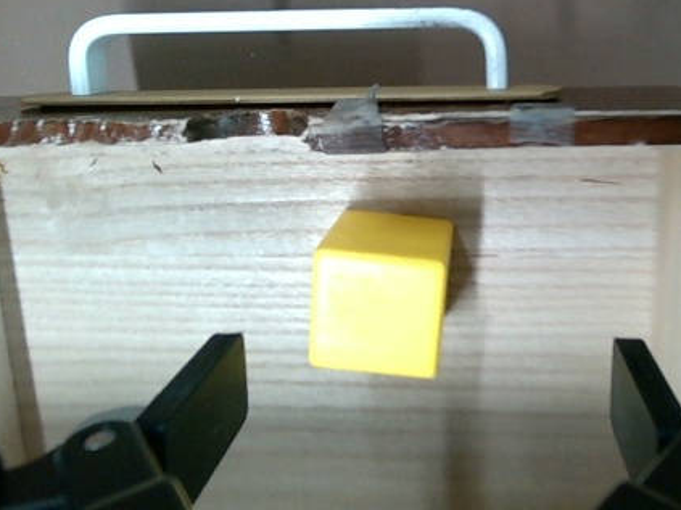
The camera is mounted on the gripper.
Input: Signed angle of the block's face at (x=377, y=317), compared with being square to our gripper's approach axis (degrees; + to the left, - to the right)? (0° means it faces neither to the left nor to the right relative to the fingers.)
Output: 2
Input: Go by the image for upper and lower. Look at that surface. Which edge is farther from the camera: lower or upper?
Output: the lower edge
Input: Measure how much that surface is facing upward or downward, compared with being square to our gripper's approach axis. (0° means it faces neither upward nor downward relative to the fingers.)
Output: downward by 4°
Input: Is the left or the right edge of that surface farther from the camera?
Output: the left edge
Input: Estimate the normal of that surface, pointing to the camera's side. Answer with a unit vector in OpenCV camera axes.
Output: [-0.22, 0.38, -0.90]
